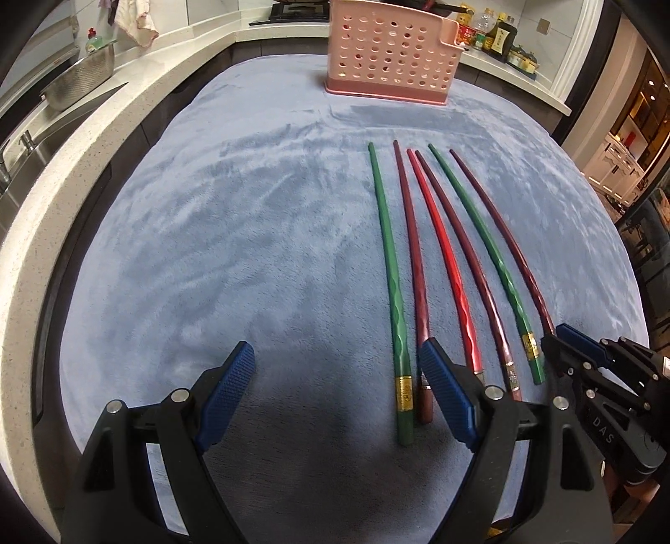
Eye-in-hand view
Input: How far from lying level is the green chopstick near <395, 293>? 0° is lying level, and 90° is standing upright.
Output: 0 degrees
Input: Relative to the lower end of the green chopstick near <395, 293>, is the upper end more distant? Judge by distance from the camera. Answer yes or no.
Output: Yes
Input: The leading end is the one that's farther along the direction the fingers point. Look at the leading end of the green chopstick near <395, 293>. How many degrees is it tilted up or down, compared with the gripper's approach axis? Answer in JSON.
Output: {"direction": "up", "degrees": 47}
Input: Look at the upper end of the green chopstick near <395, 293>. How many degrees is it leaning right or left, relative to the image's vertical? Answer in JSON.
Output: {"direction": "left", "degrees": 7}
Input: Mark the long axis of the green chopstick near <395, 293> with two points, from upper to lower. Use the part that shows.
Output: <370, 142> and <405, 445>
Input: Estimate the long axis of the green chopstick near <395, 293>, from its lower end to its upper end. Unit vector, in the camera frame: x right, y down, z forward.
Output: x=-0.02, y=-0.89, z=0.46
